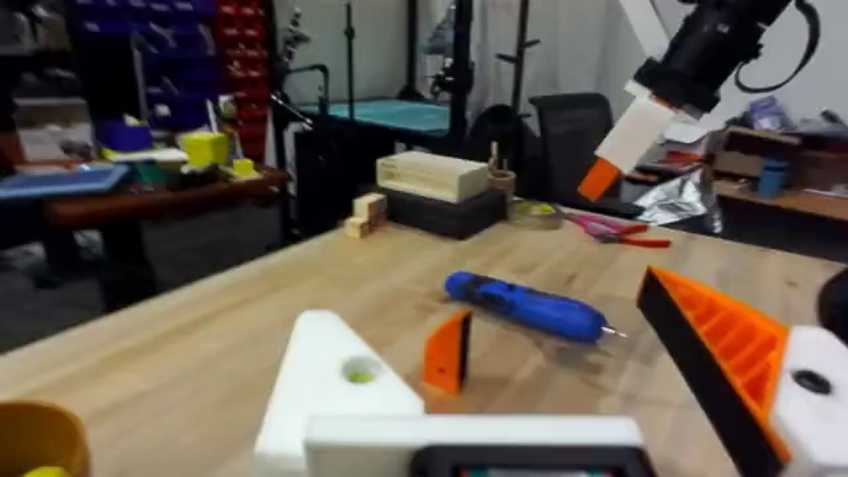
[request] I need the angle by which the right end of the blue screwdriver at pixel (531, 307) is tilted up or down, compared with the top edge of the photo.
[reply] down by 18 degrees
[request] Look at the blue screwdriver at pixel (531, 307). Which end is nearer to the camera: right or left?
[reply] right
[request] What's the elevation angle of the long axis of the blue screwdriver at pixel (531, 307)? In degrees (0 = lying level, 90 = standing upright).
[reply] 1 degree
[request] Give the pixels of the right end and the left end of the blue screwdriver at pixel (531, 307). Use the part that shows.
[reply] (623, 338) and (446, 279)
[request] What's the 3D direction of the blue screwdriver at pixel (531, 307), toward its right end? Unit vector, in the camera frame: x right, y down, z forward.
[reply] (0.79, 0.22, -0.57)
